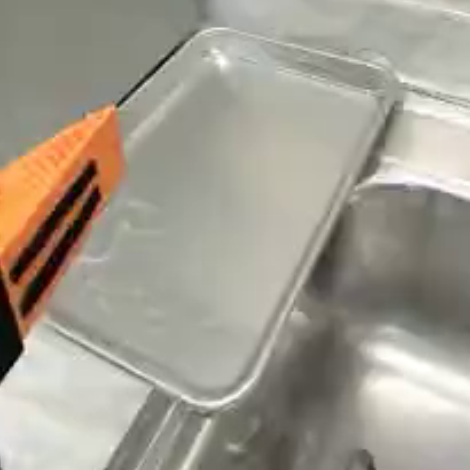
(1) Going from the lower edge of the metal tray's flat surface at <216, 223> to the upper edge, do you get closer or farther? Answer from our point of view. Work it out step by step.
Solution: Normal (right, down, forward): x=-0.15, y=-0.57, z=-0.81
Result: farther
